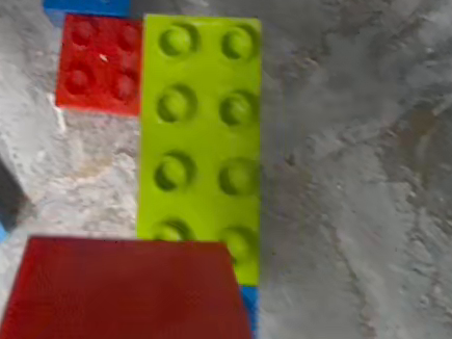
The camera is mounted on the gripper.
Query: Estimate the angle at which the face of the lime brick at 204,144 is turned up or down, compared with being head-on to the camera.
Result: Up by 2 degrees
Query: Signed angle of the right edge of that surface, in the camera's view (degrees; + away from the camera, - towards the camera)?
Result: 4
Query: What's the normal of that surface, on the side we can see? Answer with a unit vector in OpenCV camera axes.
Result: x=0.10, y=0.00, z=-0.99
